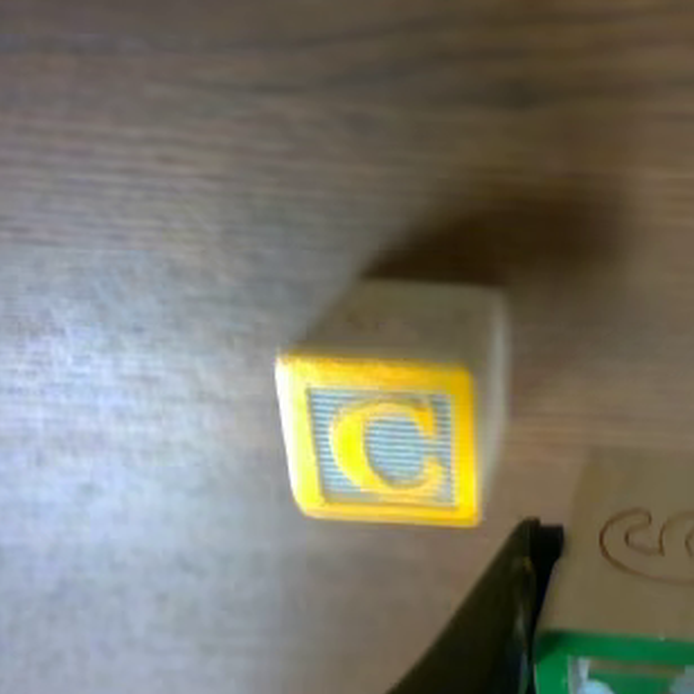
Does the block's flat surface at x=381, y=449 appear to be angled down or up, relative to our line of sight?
Down
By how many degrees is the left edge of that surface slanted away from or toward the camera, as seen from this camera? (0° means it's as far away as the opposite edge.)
Away from the camera by 18°
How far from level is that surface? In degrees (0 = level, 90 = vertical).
2°
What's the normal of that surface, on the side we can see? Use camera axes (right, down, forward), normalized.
(-0.31, 0.46, -0.83)
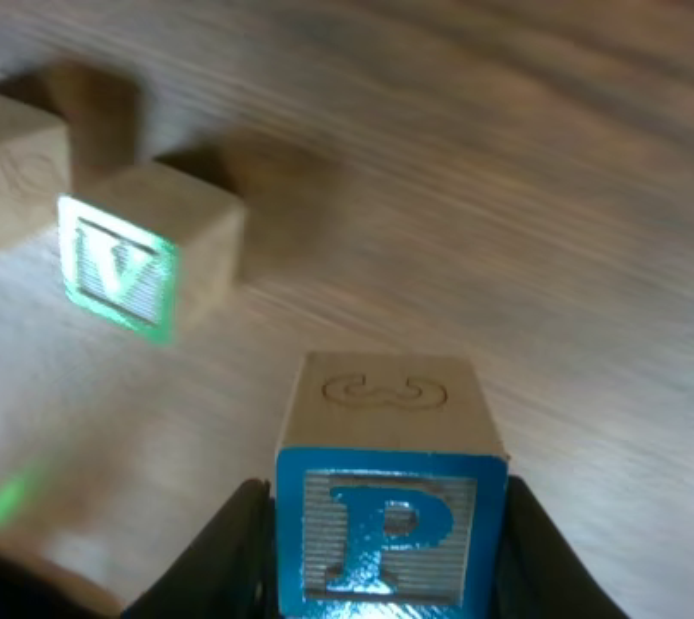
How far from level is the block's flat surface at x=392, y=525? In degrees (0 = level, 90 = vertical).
23°
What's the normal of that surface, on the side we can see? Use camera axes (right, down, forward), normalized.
(-0.05, 0.24, -0.97)
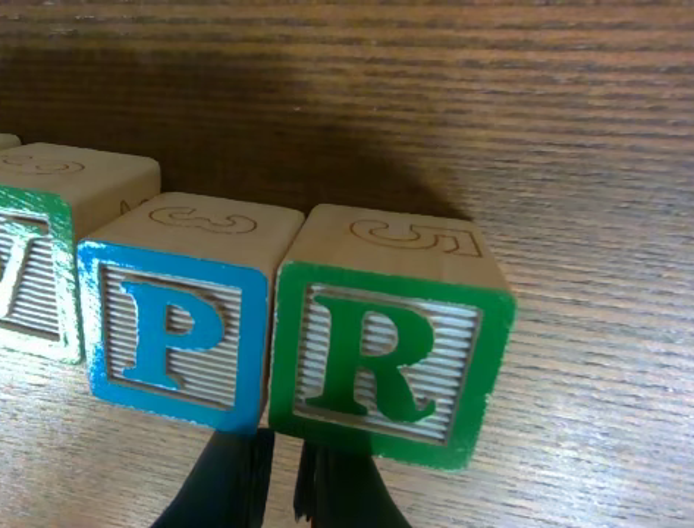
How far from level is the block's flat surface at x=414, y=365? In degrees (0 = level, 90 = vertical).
5°
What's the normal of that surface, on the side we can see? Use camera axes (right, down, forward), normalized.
(-0.04, 0.30, -0.95)
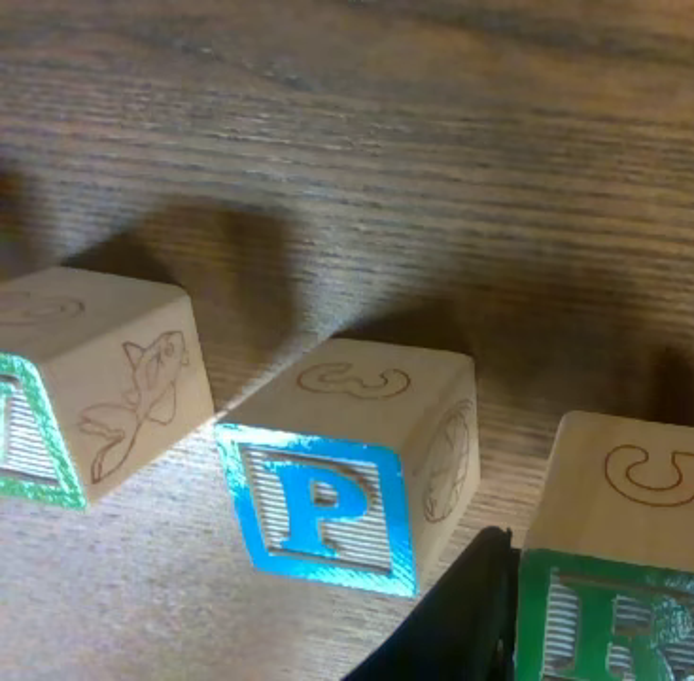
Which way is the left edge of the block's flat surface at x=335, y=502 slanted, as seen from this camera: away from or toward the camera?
Away from the camera
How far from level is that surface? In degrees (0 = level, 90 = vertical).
2°
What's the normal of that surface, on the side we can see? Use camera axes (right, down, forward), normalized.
(-0.48, 0.40, -0.78)
